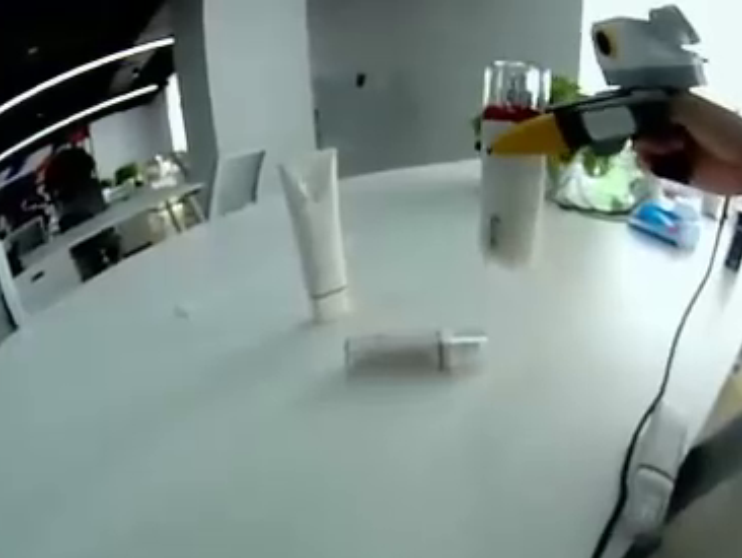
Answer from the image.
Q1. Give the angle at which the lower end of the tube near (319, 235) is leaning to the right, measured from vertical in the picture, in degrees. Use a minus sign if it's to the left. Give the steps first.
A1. Ends: lower (331, 319); upper (309, 152)
Result: 8

